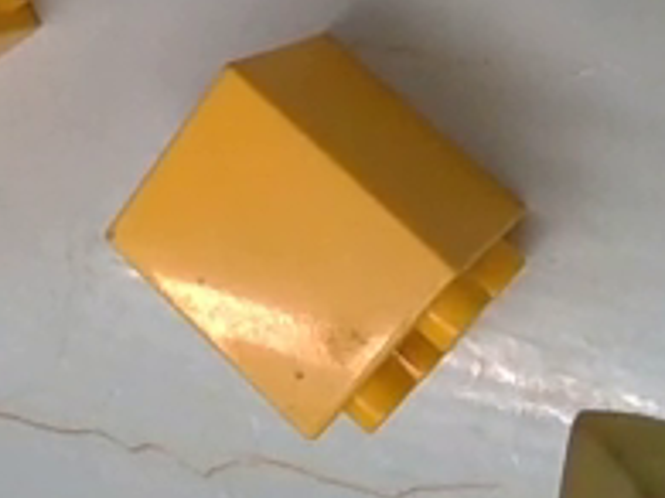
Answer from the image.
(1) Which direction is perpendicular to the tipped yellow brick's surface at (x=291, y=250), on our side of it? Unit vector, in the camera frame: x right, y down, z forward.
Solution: x=-0.38, y=0.25, z=-0.89
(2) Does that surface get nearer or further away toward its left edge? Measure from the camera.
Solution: Further away
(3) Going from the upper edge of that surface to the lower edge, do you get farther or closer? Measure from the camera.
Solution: Farther
